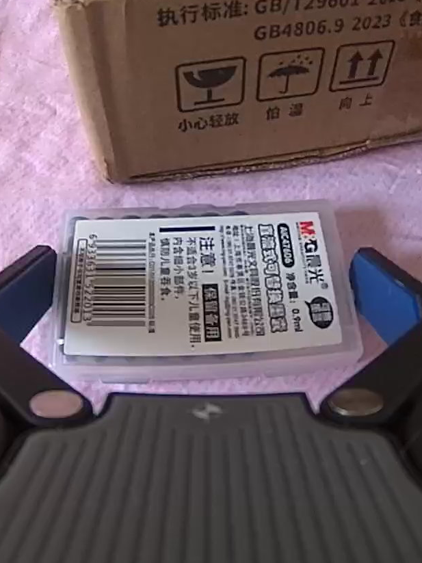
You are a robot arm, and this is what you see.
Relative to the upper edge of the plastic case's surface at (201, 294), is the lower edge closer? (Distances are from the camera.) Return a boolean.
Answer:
True
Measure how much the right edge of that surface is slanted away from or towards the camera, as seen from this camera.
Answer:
Towards by 1°
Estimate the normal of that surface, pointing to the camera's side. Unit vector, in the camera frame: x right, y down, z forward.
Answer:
[0.00, -0.36, -0.93]
